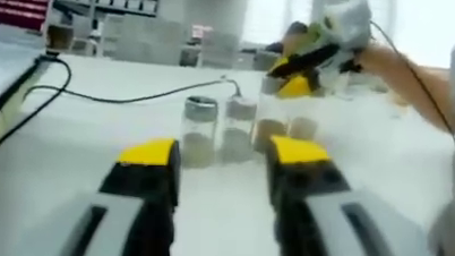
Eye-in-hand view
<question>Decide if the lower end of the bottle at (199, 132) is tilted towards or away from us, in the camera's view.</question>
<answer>away</answer>
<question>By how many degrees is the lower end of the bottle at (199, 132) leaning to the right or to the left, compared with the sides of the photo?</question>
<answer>left by 6 degrees</answer>
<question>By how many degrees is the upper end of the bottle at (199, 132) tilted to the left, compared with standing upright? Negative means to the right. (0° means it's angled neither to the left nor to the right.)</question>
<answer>2</answer>
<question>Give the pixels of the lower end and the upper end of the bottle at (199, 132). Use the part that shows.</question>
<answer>(195, 168) and (203, 97)</answer>
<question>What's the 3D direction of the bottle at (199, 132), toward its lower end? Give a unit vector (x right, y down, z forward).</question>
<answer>[-0.12, 0.92, 0.37]</answer>
